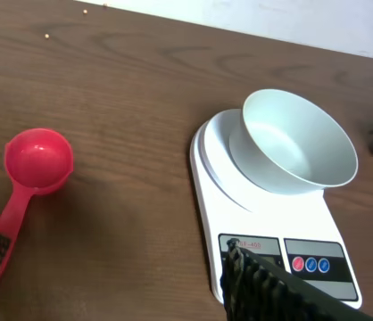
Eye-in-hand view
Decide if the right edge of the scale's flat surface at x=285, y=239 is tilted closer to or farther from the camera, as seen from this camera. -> Farther.
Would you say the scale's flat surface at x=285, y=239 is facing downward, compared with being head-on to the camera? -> No.
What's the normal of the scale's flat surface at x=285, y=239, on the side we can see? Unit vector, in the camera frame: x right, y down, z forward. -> [0.45, -0.43, -0.78]
